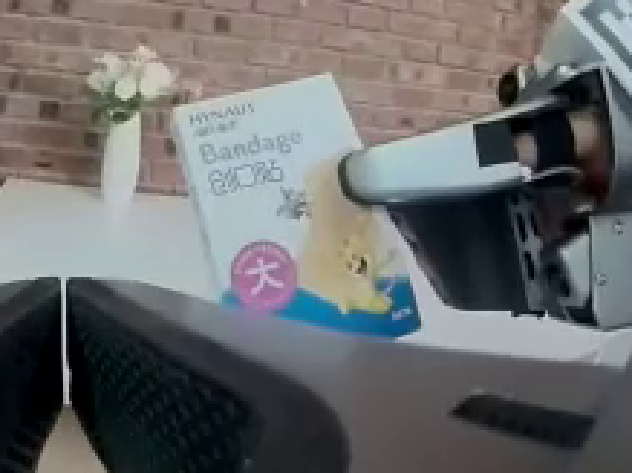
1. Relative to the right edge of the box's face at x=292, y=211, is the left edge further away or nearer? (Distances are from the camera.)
Nearer
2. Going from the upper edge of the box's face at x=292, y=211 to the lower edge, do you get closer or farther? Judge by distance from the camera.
Closer
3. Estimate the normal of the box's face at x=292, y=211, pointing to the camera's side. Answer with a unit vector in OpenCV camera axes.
(0.37, -0.11, -0.92)
